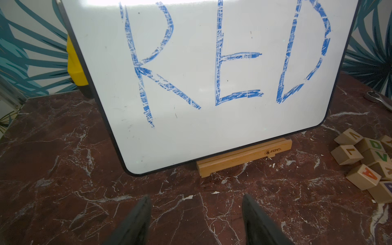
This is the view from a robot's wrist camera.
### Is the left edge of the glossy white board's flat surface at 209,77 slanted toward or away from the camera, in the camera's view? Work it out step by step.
Normal (right, down, forward): [0.25, 0.38, -0.89]
Result: toward the camera

